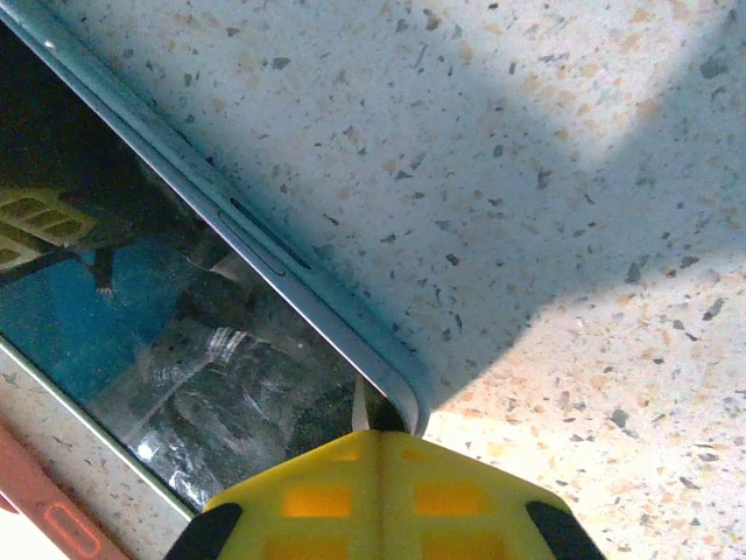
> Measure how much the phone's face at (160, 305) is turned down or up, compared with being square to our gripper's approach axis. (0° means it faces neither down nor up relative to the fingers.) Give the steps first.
Normal (right, down, forward): x=-0.22, y=0.27, z=-0.94
Fingers: x=0.01, y=-0.43, z=0.90
Result: 10° up.
